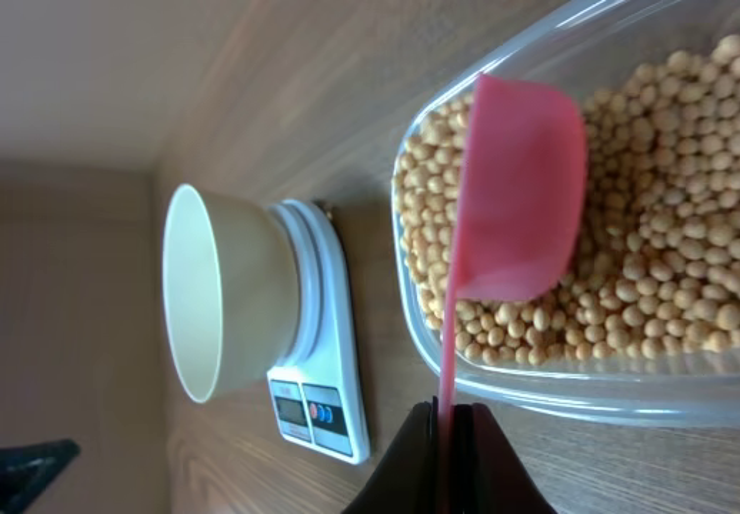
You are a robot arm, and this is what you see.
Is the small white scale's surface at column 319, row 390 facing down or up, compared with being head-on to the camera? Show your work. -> Normal (right, down, forward): x=-0.82, y=0.15, z=-0.55
Result: down
